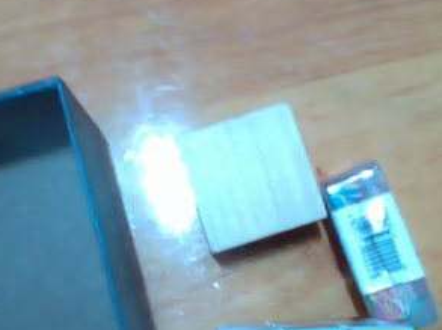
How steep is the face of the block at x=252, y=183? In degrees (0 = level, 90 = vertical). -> 0°
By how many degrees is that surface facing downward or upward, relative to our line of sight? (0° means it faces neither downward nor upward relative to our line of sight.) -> Upward by 9°
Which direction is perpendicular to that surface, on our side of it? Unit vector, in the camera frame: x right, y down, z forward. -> (0.01, -0.18, -0.98)
